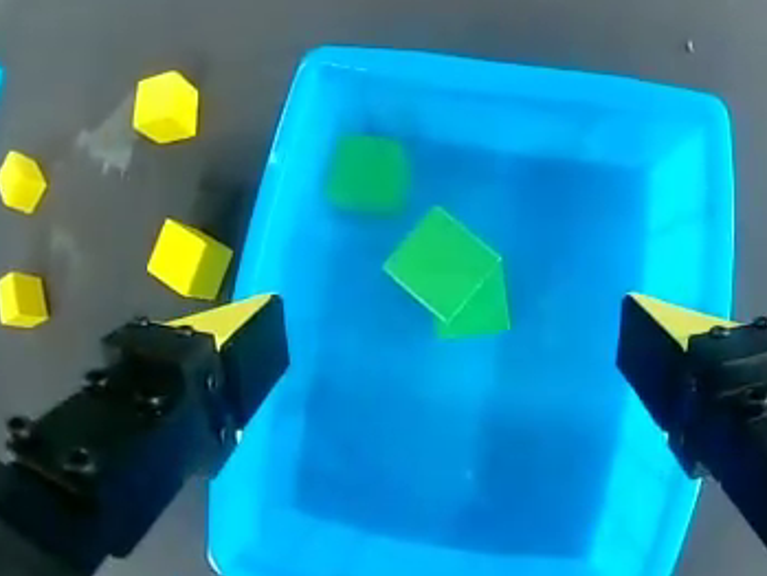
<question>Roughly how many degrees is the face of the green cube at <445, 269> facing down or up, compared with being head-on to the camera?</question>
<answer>6 degrees up</answer>
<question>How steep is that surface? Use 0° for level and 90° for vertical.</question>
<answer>1 degree</answer>
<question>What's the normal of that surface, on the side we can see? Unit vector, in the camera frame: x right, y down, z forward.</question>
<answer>x=-0.23, y=-0.07, z=-0.97</answer>
